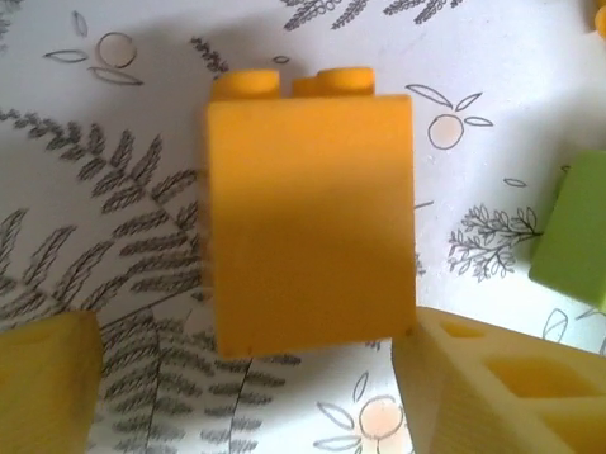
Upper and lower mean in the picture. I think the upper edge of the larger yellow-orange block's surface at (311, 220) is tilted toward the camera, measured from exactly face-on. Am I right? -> Yes.
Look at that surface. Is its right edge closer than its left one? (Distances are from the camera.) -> No.
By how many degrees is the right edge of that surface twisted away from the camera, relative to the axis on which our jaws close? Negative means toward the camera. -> 9
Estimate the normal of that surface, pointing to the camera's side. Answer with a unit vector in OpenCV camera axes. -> (0.28, 0.25, -0.93)
